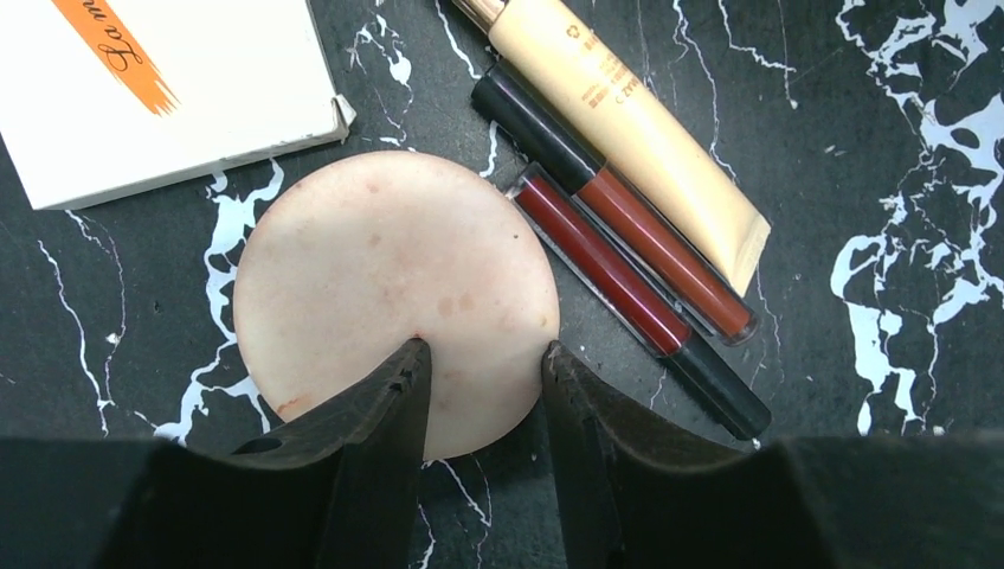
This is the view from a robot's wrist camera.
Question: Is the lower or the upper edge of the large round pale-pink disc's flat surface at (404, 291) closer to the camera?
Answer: Upper

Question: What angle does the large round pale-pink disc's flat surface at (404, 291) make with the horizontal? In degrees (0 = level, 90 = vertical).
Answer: 3 degrees

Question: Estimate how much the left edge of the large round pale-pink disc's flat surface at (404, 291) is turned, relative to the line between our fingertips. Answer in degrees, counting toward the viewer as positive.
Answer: 2

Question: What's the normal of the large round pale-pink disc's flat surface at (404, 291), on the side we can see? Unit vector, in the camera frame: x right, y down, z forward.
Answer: [0.05, 0.17, -0.98]

